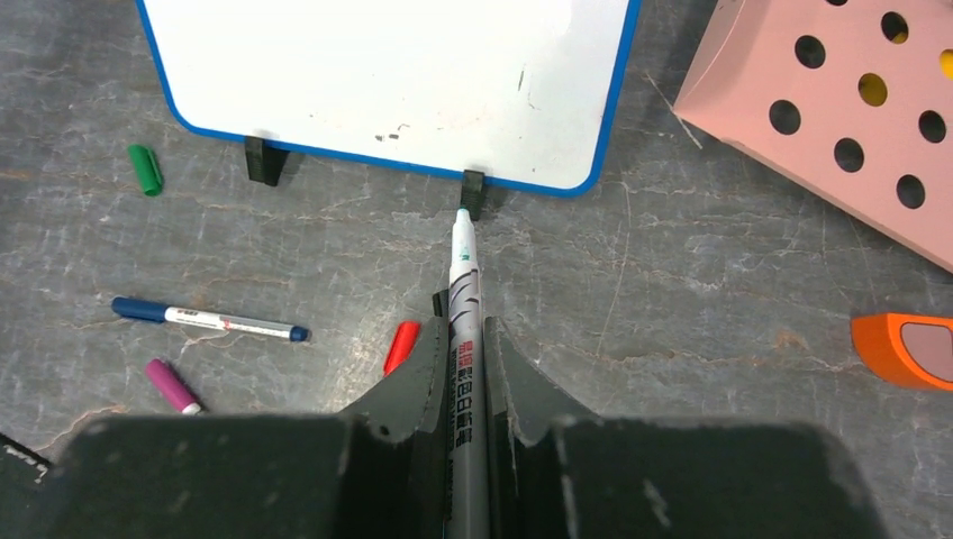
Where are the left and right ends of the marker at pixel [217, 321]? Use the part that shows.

[111, 306] and [308, 334]

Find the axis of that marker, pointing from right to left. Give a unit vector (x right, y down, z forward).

(-0.99, -0.11, 0.11)

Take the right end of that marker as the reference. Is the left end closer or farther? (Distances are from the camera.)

farther

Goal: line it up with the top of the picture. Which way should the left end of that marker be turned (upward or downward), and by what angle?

turn it down by 8°

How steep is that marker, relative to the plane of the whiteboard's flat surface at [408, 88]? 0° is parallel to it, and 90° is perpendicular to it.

5°

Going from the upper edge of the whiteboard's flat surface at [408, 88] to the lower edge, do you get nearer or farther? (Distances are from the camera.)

farther

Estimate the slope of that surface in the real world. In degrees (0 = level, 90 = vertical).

47°

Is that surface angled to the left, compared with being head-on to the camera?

yes

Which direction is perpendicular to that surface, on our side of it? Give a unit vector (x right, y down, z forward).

(-0.24, 0.56, -0.80)

